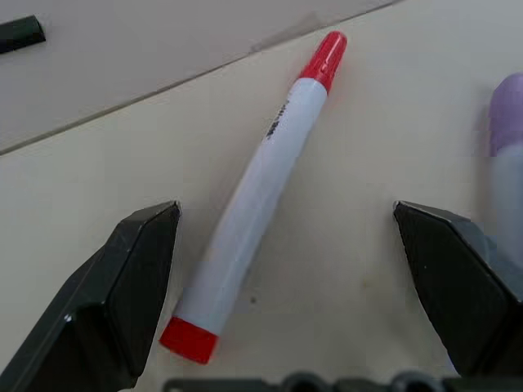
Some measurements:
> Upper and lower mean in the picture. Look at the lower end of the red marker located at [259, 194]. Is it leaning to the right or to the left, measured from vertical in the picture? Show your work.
Ends: lower [180, 354]; upper [339, 32]
Result: to the left
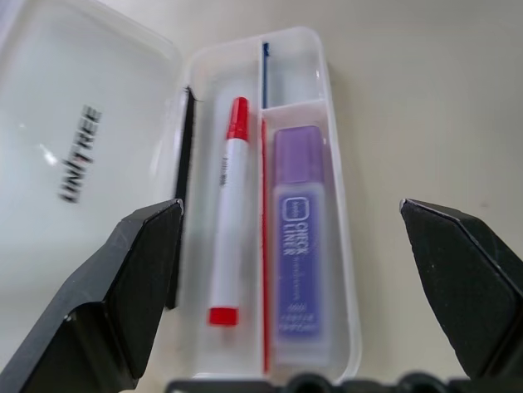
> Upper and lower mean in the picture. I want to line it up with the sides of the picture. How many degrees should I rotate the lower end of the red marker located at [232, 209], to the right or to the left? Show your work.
Ends: lower [224, 325]; upper [239, 97]
Result: turn it 4 degrees to the right
